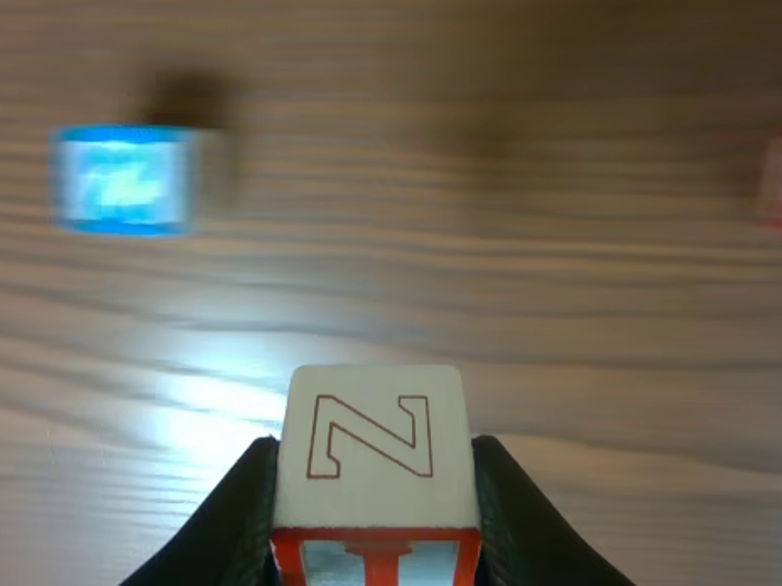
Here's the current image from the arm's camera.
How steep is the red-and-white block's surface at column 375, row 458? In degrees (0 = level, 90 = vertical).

60 degrees

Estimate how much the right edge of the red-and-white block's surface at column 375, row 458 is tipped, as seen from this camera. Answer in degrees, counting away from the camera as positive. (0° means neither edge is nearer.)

-2

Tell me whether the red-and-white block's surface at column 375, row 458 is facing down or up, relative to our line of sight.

Up

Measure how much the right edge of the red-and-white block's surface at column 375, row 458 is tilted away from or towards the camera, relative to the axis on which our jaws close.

2 degrees towards

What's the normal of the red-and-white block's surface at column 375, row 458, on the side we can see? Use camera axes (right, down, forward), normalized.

[-0.01, -0.71, -0.70]

